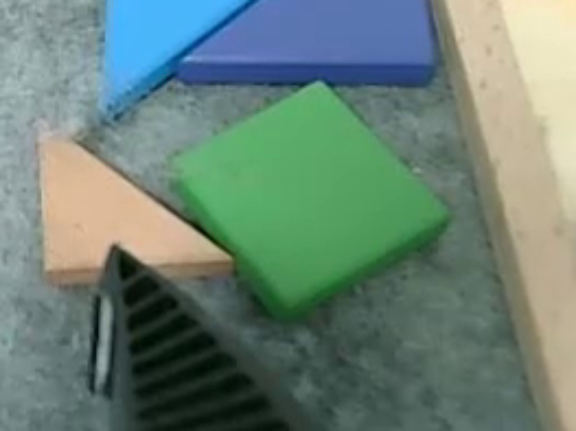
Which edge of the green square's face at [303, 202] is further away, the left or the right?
The right edge
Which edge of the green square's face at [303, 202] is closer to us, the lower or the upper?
The lower edge
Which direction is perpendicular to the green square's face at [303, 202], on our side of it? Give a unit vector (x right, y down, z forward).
[0.20, -0.33, -0.92]
